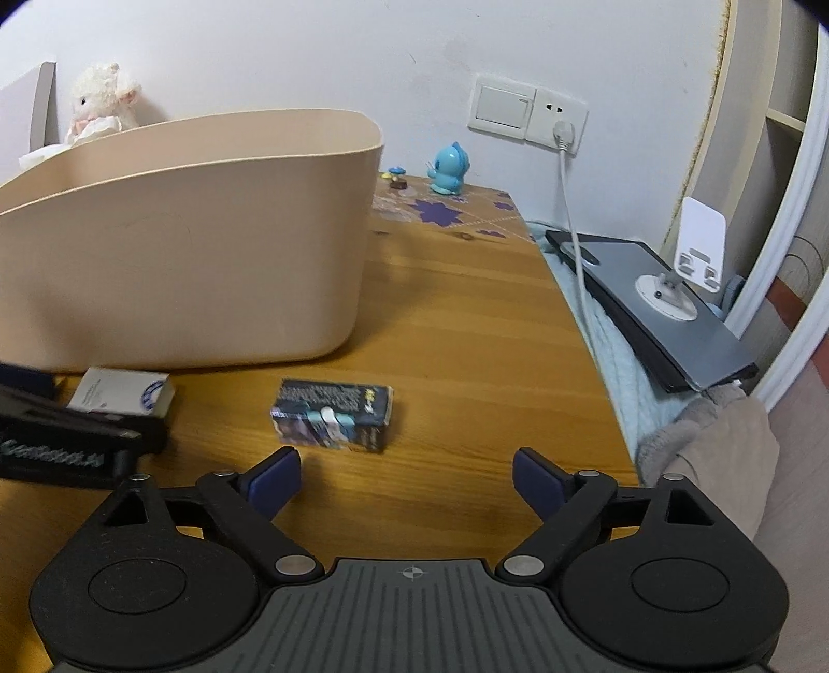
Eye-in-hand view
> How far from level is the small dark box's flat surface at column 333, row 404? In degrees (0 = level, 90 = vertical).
4°
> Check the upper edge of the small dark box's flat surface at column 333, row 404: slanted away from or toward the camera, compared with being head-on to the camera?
away
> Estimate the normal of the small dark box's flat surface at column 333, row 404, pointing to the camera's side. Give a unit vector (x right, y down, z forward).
[0.14, -0.73, -0.67]
